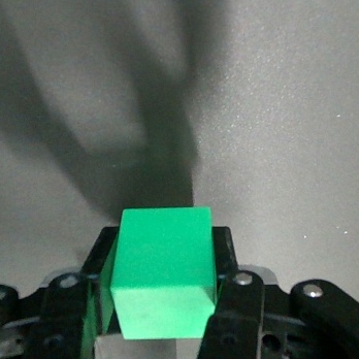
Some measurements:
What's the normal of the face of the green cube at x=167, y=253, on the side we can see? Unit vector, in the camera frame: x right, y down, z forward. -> [-0.03, -0.70, -0.71]
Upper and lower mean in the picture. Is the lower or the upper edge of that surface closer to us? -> lower
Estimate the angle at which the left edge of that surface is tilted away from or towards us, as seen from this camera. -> away by 4°
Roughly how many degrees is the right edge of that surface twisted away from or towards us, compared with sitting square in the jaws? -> 0°
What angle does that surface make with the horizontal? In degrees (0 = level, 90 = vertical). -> 88°
